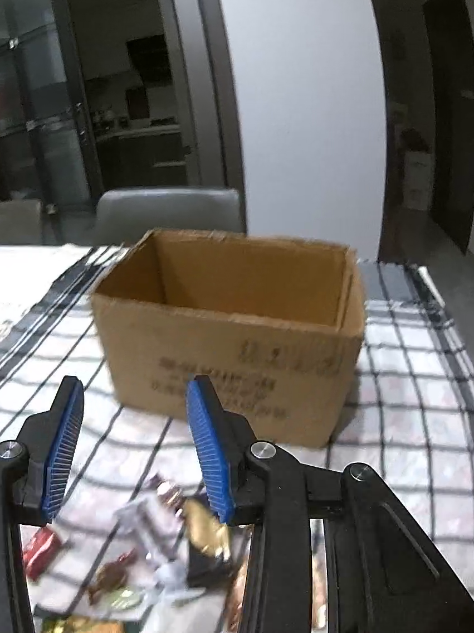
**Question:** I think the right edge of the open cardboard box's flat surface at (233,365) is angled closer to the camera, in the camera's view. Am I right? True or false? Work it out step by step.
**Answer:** Normal (right, down, forward): x=-0.24, y=0.59, z=-0.77
Result: true

